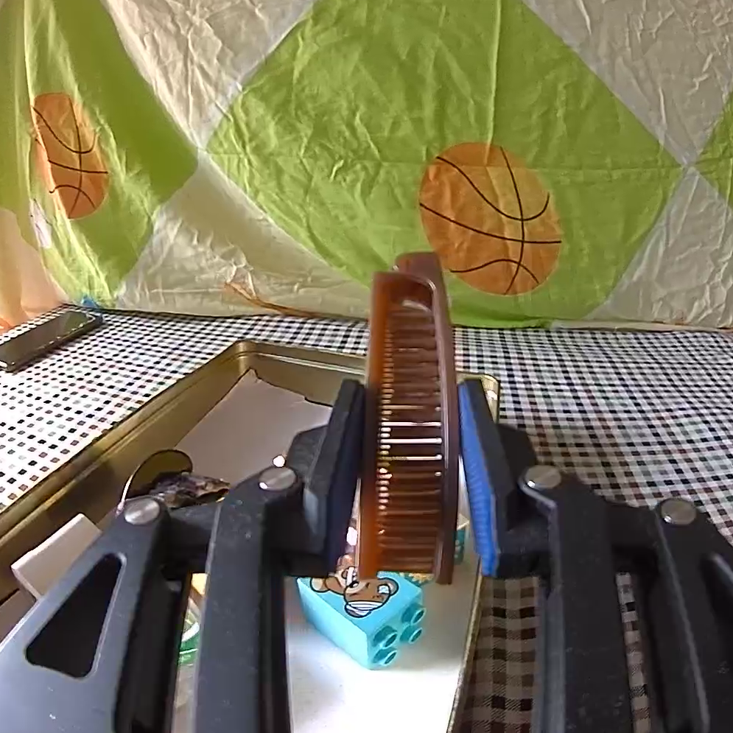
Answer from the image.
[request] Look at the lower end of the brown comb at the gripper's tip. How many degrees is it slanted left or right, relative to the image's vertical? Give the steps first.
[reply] Ends: lower (412, 584); upper (412, 252)
Result: 0°
